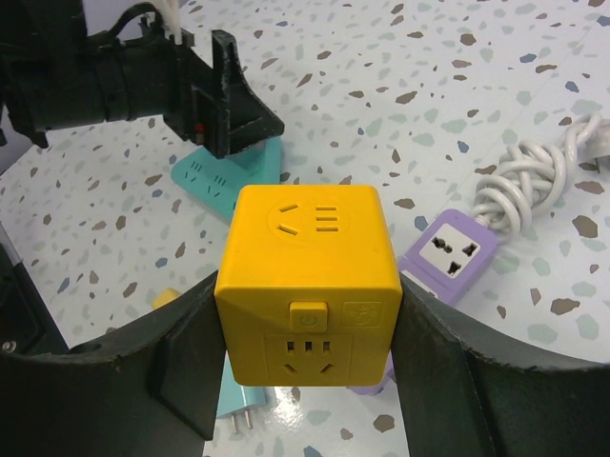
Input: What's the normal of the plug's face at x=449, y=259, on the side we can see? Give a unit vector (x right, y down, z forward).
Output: (-0.35, -0.38, -0.85)
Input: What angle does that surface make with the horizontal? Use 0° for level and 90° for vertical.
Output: 4 deg
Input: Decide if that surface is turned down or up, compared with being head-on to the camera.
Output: Up
